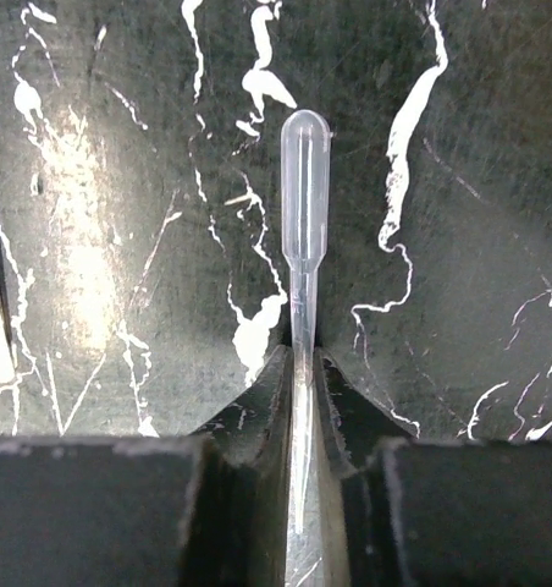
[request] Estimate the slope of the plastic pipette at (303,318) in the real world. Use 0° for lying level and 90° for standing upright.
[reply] 3°
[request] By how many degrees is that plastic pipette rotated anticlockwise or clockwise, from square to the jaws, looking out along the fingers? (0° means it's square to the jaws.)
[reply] 2° clockwise
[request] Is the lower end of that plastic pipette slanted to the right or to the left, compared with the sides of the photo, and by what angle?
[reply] 1° left
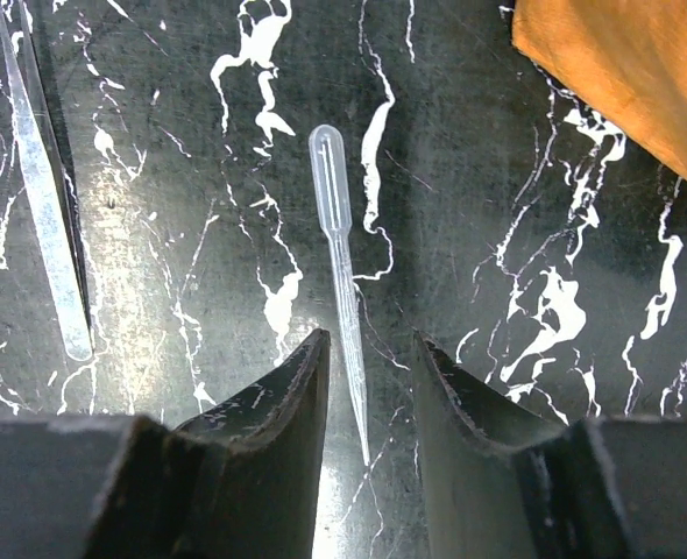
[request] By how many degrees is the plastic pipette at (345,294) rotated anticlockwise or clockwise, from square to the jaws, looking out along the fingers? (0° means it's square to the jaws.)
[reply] 5° anticlockwise
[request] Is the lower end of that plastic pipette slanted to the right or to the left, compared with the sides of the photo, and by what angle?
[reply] 8° right
